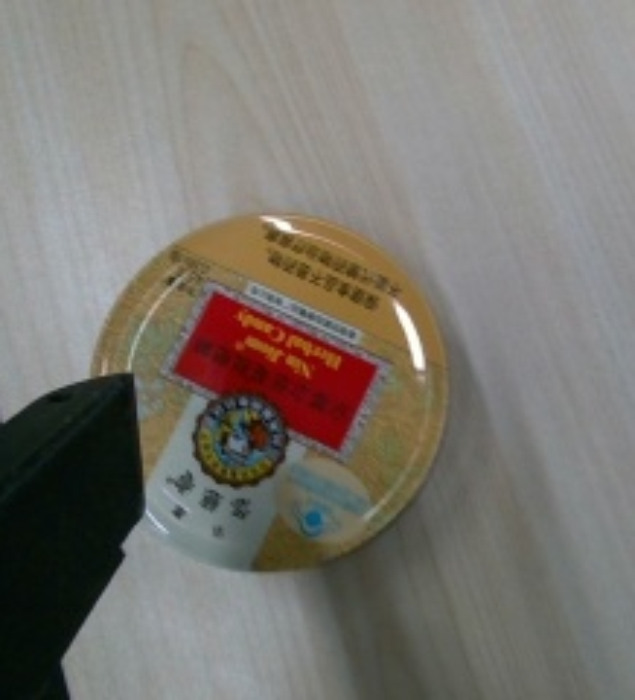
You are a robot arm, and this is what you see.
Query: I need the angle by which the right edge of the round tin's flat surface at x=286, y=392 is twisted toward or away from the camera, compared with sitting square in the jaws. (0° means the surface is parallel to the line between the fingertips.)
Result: 0 degrees
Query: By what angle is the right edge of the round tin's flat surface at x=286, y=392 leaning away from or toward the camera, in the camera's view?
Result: toward the camera by 8 degrees
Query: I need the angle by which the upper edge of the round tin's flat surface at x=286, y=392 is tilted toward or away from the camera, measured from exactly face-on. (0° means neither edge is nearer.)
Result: away from the camera by 6 degrees
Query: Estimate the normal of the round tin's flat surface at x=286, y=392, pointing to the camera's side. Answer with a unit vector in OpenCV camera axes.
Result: x=-0.08, y=-0.18, z=-0.98
